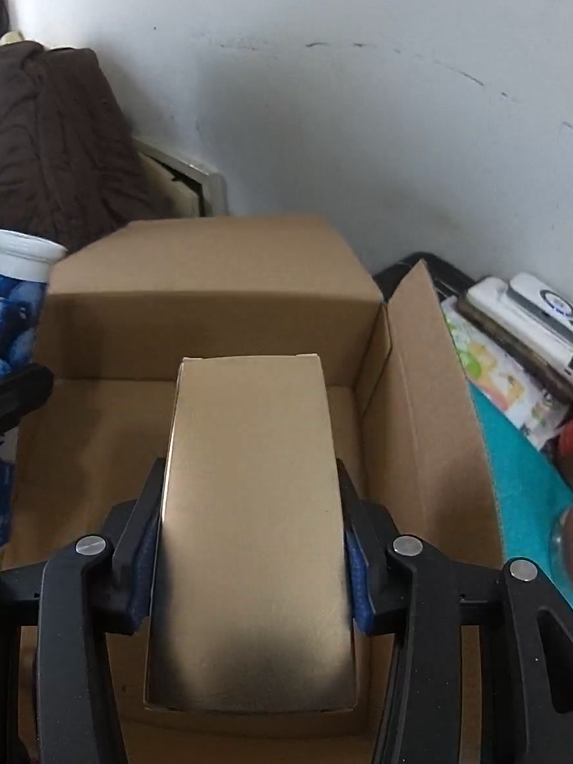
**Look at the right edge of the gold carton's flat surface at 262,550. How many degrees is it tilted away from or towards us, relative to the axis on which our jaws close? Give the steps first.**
Normal (right, down, forward): [0.02, -0.52, -0.86]
Line between the fingertips: [1.00, 0.00, 0.09]
Result: Towards by 3°.

